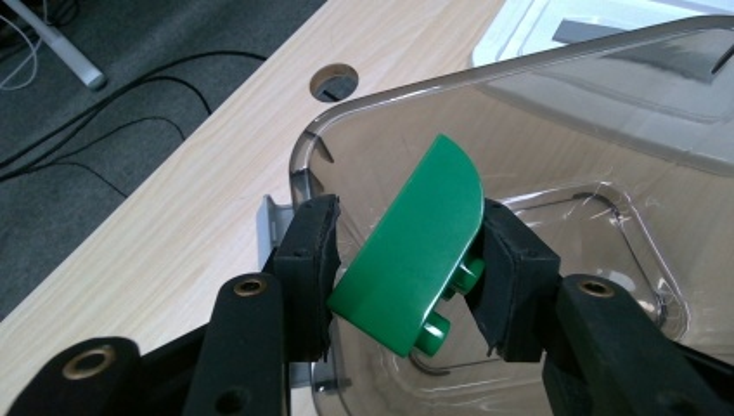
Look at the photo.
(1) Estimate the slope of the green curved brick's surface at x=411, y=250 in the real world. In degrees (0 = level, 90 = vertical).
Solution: 10°
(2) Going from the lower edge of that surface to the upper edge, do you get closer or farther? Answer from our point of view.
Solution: farther
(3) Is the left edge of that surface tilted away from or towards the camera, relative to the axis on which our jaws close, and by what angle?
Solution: 0°
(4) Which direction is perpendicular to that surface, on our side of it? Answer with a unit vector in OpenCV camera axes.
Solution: [0.00, -0.35, -0.94]
